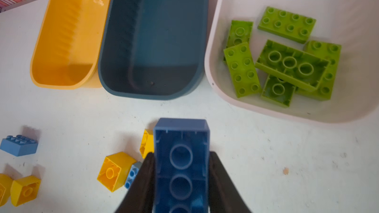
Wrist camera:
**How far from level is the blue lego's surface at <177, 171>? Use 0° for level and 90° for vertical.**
15°

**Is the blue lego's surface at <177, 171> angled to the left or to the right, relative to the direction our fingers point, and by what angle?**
8° left

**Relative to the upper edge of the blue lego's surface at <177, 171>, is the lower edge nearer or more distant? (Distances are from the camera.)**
more distant

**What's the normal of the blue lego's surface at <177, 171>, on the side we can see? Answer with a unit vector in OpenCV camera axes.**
[-0.03, 0.08, -1.00]

